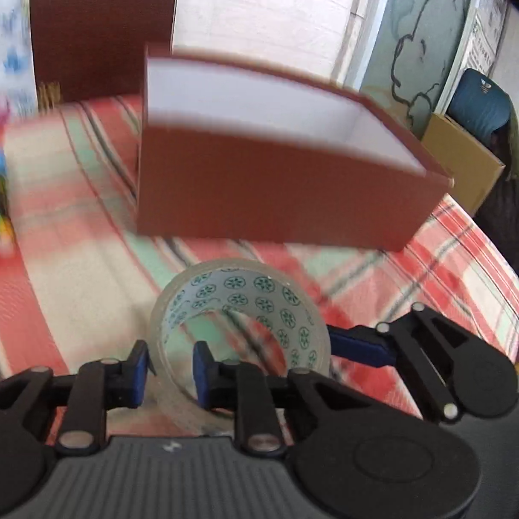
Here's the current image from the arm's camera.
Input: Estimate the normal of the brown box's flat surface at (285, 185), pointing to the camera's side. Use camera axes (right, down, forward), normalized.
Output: [0.23, 0.80, -0.55]
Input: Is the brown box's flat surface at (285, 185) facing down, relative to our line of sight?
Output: Yes.
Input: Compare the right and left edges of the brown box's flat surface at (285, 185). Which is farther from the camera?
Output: Right.
